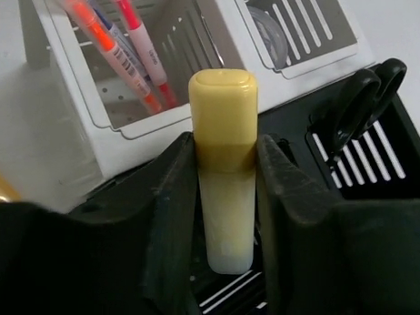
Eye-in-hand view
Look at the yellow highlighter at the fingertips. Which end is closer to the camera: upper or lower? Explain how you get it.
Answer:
Ends: upper 217,69; lower 234,274
Axis, lower to upper (right, down, forward): x=-0.09, y=-0.73, z=-0.68
Result: Upper.
